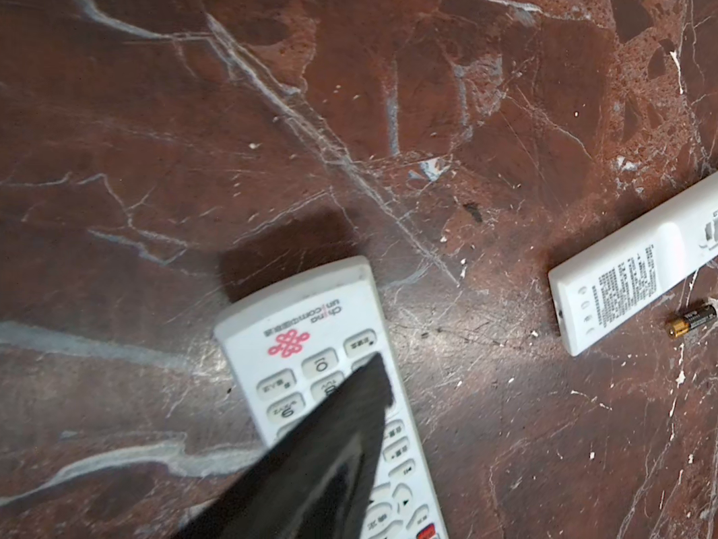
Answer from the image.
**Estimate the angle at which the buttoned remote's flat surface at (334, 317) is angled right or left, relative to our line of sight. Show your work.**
Normal (right, down, forward): [0.21, 0.44, -0.87]
Result: 12° right.

